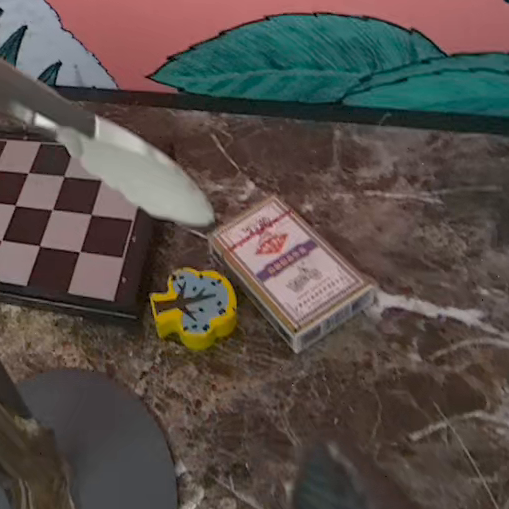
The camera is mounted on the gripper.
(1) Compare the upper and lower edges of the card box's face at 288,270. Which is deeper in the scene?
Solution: the upper edge
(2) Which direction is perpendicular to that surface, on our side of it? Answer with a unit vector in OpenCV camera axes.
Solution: x=-0.01, y=-0.57, z=-0.82
